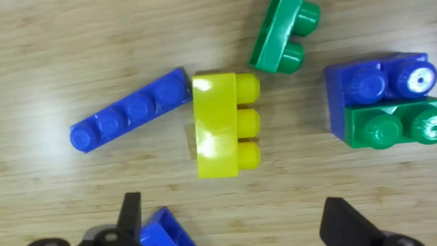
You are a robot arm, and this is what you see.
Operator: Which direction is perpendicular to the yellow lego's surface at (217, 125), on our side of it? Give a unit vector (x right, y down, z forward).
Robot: x=0.02, y=0.21, z=-0.98
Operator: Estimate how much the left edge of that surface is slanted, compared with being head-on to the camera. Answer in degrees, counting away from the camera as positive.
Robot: -1
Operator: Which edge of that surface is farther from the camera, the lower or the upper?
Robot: the lower edge
